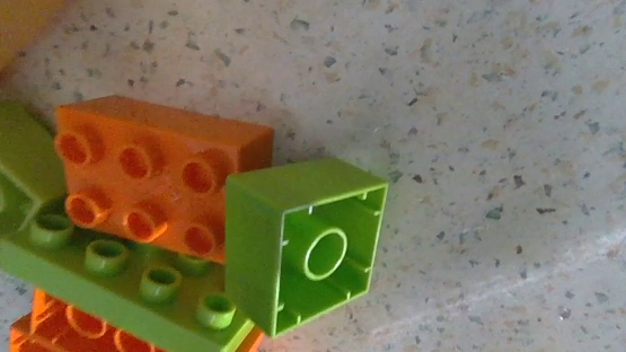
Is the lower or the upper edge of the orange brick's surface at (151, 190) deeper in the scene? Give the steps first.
Normal (right, down, forward): (-0.31, 0.25, -0.92)
Result: Lower
